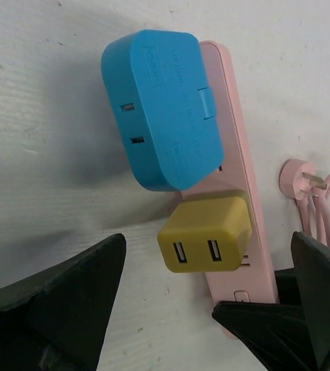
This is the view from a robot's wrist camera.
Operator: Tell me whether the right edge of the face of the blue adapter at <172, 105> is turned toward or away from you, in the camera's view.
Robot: away
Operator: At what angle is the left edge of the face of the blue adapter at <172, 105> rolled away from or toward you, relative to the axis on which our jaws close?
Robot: toward by 53 degrees
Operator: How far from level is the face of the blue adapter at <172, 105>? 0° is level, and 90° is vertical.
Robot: 11 degrees
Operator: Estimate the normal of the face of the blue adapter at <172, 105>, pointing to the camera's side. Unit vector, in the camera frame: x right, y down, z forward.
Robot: x=0.67, y=0.01, z=-0.74
